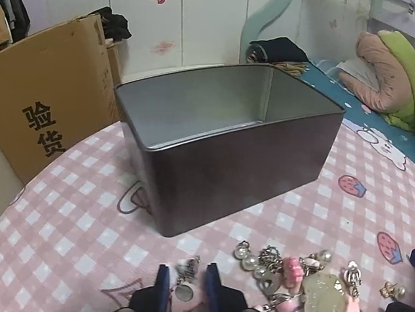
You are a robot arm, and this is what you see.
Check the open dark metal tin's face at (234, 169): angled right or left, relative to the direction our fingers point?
Right

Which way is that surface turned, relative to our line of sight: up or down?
Down

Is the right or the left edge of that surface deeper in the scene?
Right

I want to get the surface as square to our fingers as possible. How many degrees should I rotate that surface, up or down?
Turn it 37° up

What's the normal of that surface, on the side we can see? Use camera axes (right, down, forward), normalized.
[0.44, 0.58, -0.69]

